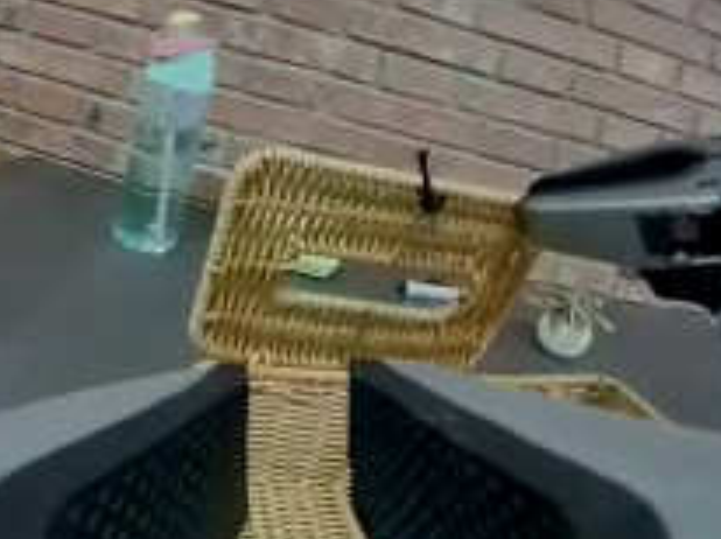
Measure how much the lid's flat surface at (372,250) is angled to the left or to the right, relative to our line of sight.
to the right by 14 deg
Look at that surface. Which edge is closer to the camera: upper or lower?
the upper edge
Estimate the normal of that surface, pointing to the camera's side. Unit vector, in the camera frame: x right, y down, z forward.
[0.19, 0.57, -0.80]
